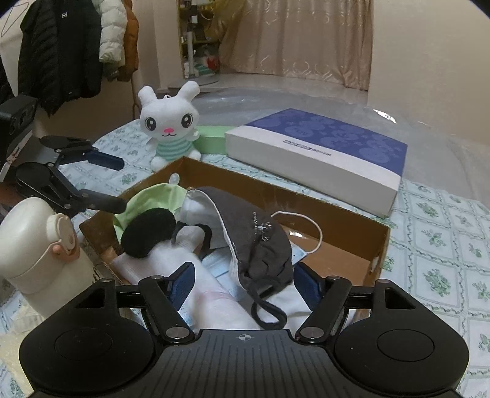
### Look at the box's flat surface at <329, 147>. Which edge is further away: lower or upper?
Upper

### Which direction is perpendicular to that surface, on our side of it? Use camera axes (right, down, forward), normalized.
(-0.04, -0.80, -0.60)

